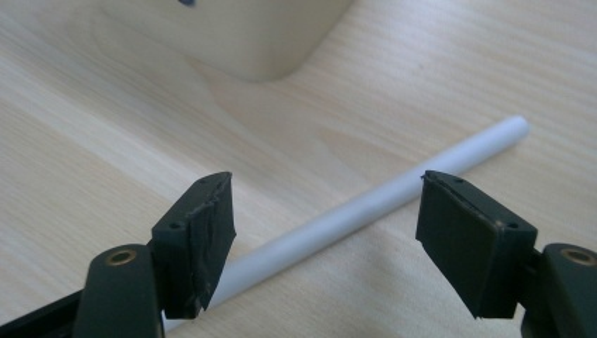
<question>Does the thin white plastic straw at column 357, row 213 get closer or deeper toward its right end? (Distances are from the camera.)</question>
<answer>deeper</answer>
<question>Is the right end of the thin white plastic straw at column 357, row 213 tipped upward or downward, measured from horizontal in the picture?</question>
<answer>up</answer>
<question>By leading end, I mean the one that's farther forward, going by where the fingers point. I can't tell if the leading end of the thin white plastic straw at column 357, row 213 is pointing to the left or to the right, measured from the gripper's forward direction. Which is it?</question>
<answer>right</answer>
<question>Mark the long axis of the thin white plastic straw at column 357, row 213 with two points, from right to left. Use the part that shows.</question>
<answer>column 526, row 120 and column 205, row 295</answer>
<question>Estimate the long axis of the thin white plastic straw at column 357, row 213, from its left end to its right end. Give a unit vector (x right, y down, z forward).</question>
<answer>[0.88, -0.43, 0.21]</answer>
